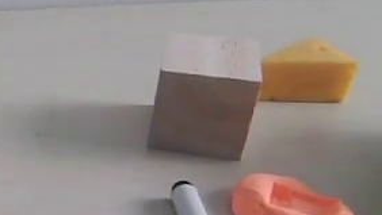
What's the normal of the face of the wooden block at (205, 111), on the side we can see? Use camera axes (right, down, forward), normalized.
(-0.03, 0.50, -0.86)
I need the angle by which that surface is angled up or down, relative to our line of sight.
down by 30°
